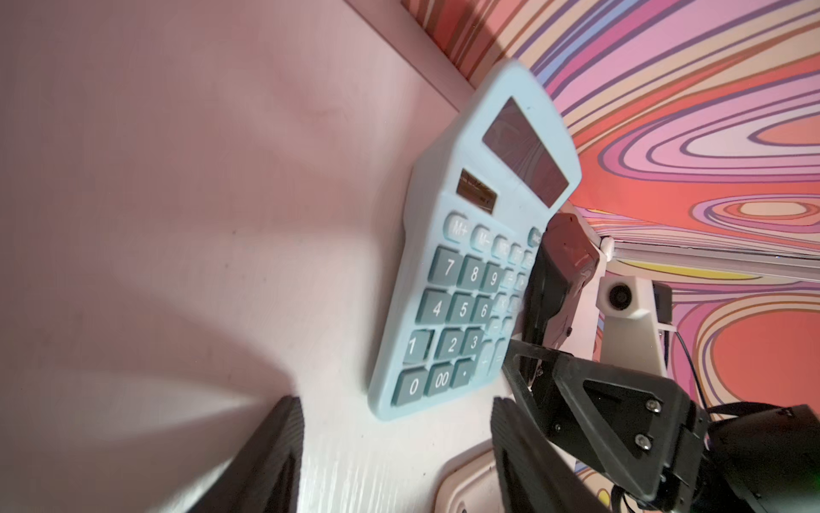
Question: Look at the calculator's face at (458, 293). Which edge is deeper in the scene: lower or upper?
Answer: lower

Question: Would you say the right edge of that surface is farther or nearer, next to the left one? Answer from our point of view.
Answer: farther

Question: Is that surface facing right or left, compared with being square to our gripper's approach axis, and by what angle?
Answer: 42 deg right

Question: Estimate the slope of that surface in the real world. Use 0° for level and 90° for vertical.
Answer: 10 deg

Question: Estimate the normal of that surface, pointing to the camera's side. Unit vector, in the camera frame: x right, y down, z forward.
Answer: x=0.66, y=0.26, z=-0.71

